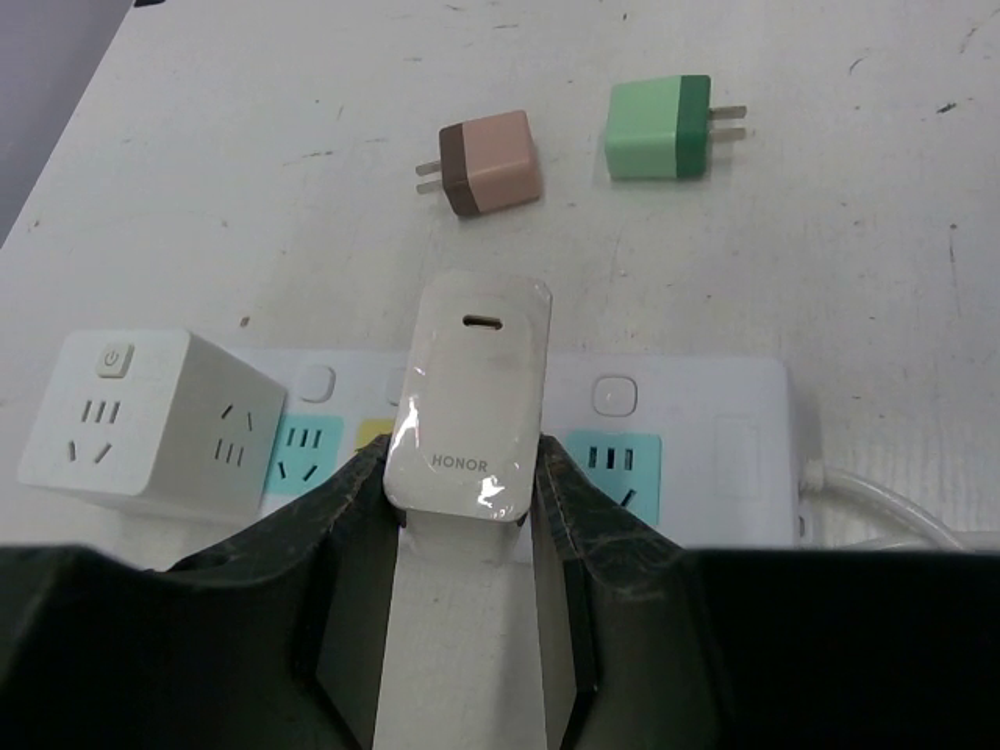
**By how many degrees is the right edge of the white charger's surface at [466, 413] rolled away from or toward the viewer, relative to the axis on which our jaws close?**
0°

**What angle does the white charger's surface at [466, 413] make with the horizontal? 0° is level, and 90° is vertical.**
15°

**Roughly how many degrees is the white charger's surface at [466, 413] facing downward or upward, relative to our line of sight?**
21° up

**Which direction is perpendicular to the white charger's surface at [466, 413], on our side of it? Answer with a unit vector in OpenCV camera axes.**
[0.01, -0.42, -0.91]

